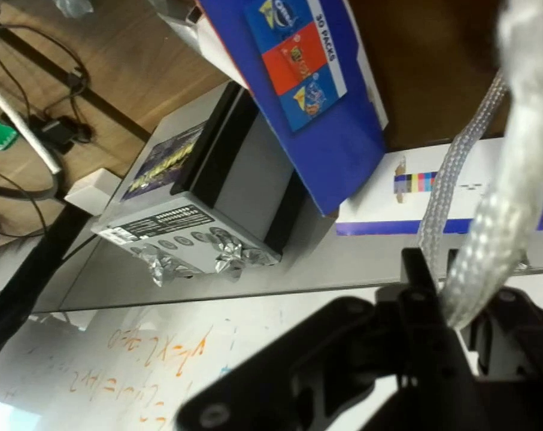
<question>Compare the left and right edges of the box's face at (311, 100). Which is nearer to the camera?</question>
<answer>the left edge</answer>
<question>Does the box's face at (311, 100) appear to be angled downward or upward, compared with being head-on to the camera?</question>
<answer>downward</answer>
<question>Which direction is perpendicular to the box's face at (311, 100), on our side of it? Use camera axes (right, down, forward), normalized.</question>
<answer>x=0.60, y=0.36, z=-0.71</answer>
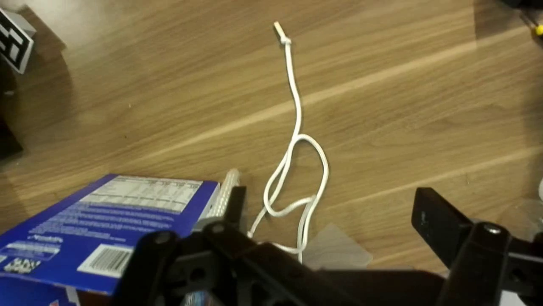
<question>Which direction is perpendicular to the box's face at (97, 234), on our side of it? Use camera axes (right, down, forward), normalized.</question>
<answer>x=0.08, y=-0.96, z=-0.28</answer>
